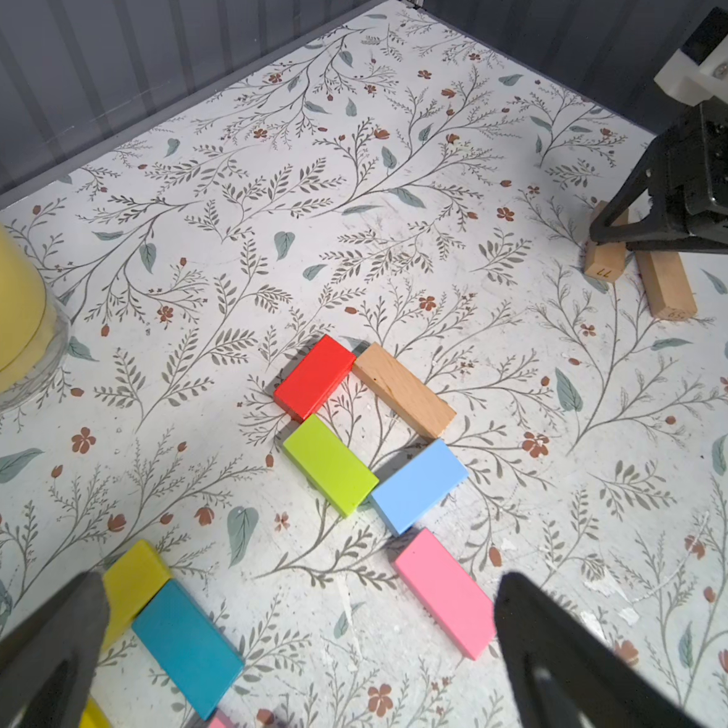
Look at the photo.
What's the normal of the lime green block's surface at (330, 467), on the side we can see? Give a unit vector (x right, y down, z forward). x=0.15, y=-0.44, z=-0.89
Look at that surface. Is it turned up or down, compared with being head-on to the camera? Up.
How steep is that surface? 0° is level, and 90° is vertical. 1 degree.
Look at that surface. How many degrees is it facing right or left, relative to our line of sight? Right by 5 degrees.
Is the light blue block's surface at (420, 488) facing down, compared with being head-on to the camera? Nope.
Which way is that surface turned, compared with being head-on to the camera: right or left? Right.
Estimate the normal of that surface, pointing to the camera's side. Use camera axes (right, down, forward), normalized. x=0.16, y=-0.44, z=-0.89
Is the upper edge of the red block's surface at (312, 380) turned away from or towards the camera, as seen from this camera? Away.
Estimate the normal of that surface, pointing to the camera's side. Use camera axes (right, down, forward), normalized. x=0.16, y=-0.44, z=-0.88
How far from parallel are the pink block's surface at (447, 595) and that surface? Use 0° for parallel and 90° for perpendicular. 1 degree.
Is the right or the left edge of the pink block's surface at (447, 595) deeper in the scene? Right.
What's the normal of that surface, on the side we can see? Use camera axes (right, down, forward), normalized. x=0.15, y=-0.45, z=-0.88
